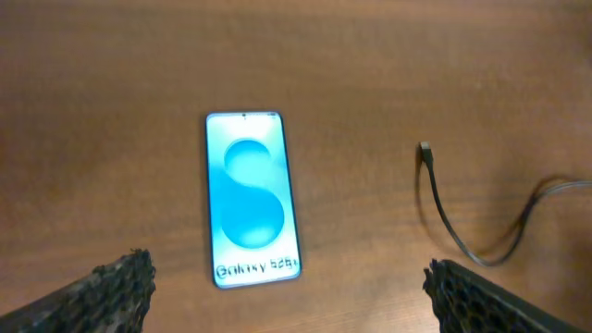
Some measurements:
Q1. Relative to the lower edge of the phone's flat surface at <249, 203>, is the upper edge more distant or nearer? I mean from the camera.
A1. More distant.

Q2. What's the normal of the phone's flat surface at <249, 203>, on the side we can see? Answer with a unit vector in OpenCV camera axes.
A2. [0.21, -0.33, -0.92]

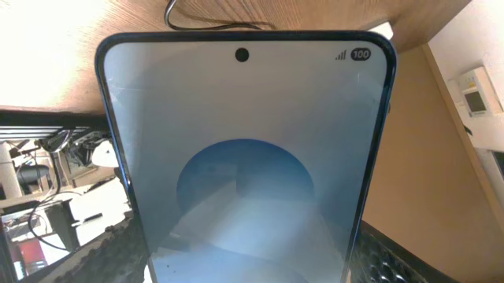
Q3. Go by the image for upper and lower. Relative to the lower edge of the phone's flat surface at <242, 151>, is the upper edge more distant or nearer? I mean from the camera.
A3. Nearer.

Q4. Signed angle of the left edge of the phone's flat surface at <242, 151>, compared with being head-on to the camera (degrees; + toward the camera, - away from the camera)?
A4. -4

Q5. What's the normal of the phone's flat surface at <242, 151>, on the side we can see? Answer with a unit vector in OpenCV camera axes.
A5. [-0.03, 0.42, -0.91]

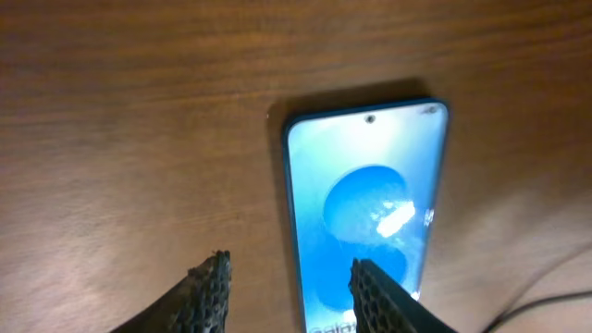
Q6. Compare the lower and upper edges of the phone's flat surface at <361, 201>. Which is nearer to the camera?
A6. The upper edge.

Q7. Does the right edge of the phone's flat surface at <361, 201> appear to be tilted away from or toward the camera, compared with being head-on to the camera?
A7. Away from the camera.

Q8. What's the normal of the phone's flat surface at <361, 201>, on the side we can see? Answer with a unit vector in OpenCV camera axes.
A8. [0.20, 0.47, -0.86]

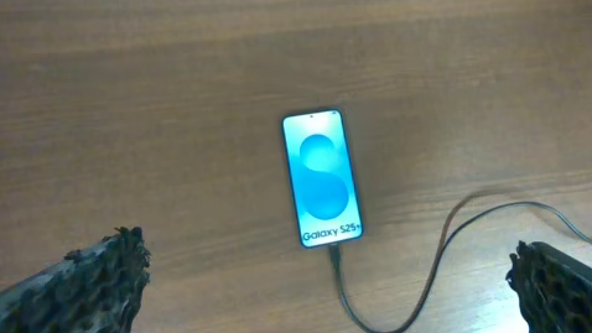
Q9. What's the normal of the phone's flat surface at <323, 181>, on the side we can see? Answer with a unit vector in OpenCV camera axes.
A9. [0.05, -0.10, -0.99]

